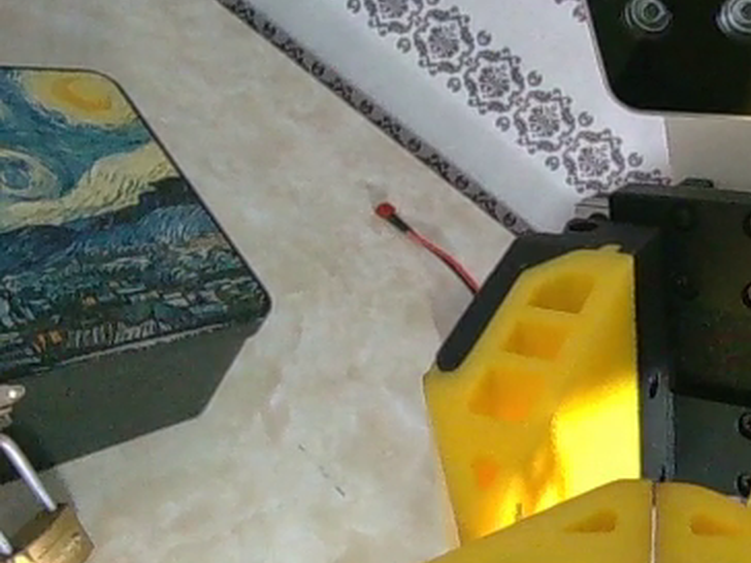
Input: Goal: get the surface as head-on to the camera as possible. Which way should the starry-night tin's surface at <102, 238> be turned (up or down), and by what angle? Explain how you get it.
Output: Normal (right, down, forward): [0.42, -0.65, -0.63]
Result: turn it down by 44 degrees
